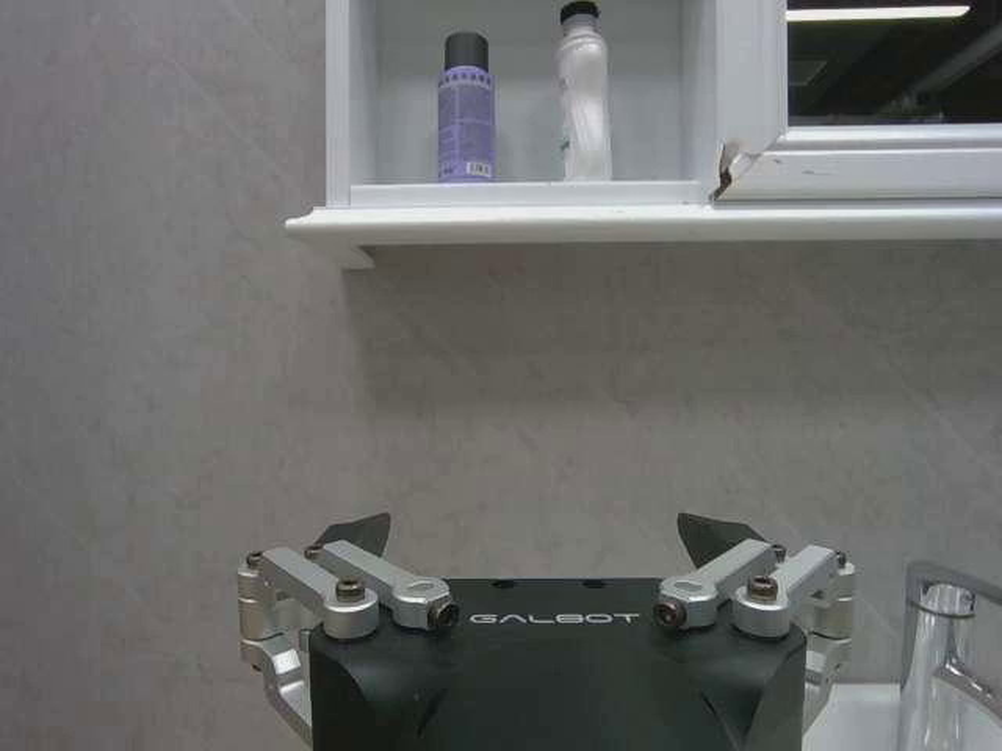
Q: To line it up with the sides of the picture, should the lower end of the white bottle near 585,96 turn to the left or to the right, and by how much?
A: turn it 5° to the left
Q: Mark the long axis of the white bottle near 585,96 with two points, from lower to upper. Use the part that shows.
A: 592,181 and 577,1
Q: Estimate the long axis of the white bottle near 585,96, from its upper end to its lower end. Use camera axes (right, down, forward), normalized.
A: x=0.08, y=1.00, z=-0.04
